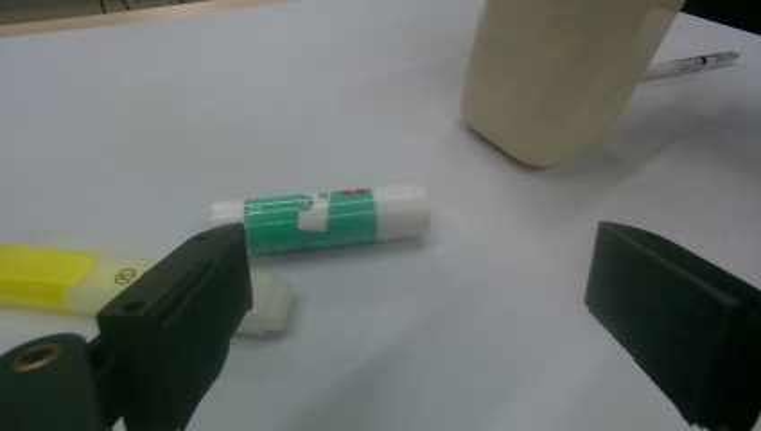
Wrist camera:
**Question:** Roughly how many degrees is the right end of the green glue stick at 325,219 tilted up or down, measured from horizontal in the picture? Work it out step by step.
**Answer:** Ends: right 429,211; left 213,228
Result: 5° up

